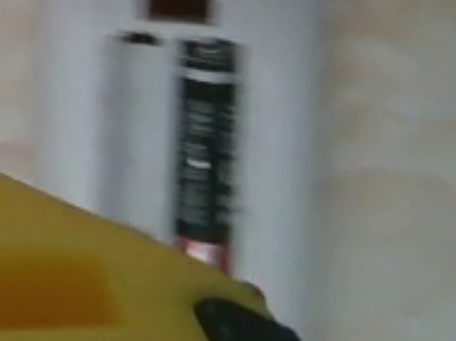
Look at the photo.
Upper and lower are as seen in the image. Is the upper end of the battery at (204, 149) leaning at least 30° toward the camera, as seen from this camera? nope
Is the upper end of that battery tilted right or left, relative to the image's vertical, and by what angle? right by 3°
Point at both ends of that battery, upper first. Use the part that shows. (210, 38) and (198, 266)
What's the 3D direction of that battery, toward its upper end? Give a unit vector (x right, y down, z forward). [0.10, -0.96, -0.25]
